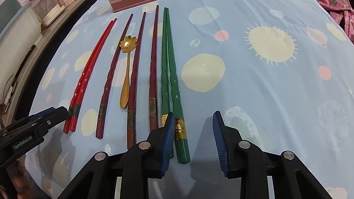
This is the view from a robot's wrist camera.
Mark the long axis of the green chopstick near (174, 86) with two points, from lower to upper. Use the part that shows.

(186, 163) and (166, 7)

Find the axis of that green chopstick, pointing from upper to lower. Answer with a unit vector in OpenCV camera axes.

x=0.12, y=0.87, z=-0.47

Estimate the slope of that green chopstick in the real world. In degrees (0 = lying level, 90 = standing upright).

0 deg

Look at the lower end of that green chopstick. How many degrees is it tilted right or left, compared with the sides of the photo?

7 deg right

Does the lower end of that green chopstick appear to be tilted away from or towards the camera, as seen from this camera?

towards the camera

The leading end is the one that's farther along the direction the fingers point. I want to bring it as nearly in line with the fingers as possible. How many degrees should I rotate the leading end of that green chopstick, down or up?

turn it 40 deg down

